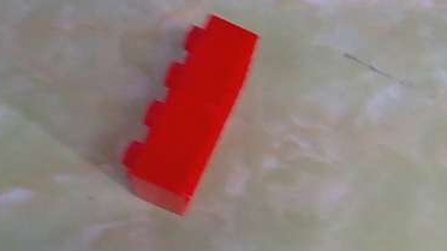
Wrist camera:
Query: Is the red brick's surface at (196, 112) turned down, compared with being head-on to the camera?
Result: no
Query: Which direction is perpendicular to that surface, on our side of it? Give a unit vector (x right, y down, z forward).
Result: x=0.09, y=-0.37, z=-0.92
